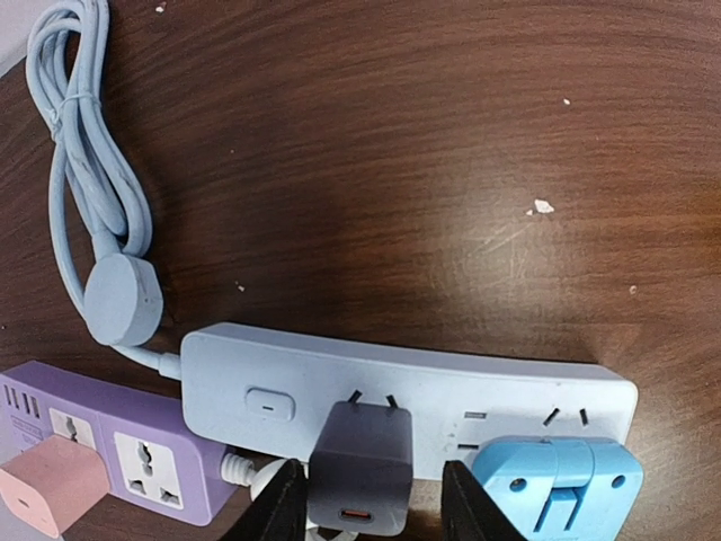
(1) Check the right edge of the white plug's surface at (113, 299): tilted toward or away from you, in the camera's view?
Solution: toward me
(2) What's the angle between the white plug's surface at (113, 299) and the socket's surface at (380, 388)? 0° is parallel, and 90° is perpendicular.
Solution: 11°
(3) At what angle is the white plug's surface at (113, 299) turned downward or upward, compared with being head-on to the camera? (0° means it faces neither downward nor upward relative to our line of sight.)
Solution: upward by 7°
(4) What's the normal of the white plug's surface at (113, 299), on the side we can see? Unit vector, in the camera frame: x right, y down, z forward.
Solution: x=-0.18, y=-0.15, z=-0.97
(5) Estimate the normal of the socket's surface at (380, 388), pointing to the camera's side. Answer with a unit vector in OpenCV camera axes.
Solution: x=-0.11, y=0.03, z=-0.99
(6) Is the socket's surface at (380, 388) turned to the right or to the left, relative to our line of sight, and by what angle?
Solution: to the left by 4°
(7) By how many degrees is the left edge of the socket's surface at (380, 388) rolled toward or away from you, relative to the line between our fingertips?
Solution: away from me by 5°
